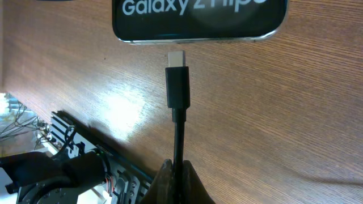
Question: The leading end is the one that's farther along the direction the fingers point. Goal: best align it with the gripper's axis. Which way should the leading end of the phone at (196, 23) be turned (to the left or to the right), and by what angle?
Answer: turn it right by 70°

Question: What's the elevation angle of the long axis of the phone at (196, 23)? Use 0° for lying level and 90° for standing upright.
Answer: 10°

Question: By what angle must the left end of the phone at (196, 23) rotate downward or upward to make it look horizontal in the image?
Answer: turn it up by 1°

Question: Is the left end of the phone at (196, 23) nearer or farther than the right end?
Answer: farther

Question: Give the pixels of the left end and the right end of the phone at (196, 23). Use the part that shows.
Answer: (112, 25) and (285, 22)

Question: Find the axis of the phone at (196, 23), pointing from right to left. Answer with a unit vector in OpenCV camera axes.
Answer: (-0.94, -0.12, 0.32)

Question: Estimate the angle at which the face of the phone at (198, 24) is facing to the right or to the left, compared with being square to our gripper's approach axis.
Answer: left by 20°

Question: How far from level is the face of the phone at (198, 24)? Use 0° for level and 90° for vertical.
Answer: 10°

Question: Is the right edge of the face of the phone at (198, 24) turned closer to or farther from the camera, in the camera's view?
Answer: closer

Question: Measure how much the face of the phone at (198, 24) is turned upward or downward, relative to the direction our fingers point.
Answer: up by 15°

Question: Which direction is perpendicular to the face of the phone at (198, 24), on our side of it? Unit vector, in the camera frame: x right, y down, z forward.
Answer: (-0.34, 0.15, -0.93)

